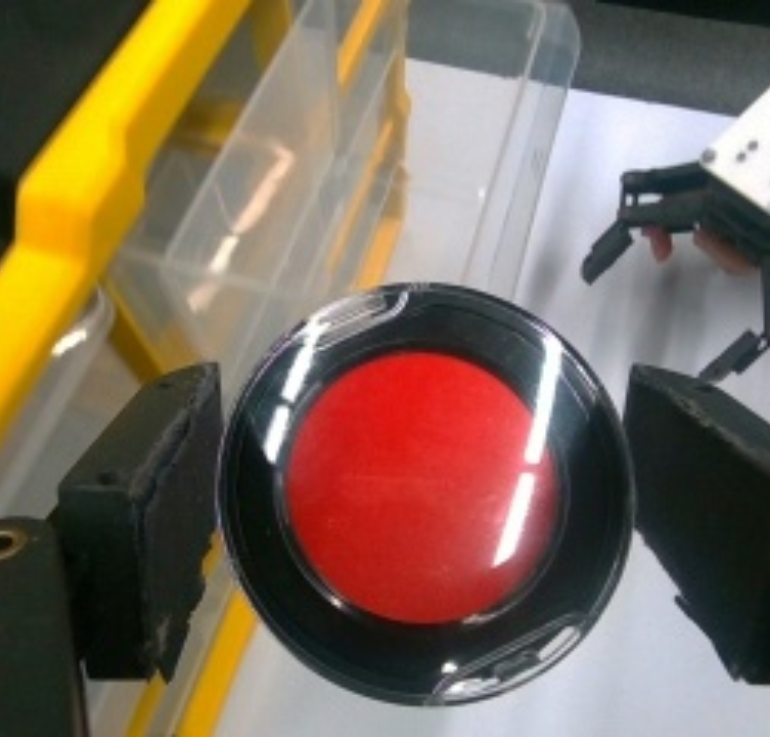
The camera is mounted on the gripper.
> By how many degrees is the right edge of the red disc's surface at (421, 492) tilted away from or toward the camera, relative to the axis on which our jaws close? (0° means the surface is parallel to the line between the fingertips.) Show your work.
Normal (right, down, forward): (0.06, -0.25, -0.97)
Line between the fingertips: (1.00, 0.00, 0.03)
Result: Away from the camera by 2 degrees
